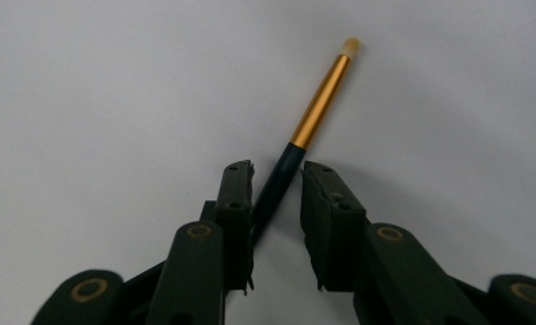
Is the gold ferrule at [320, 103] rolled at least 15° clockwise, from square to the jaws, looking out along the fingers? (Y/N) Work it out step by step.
Ends: upper [345, 56]; lower [297, 146]
Axis, lower to upper (right, down, forward): x=0.47, y=-0.88, z=-0.07
Fingers: x=-0.07, y=-0.31, z=0.95
Result: Y
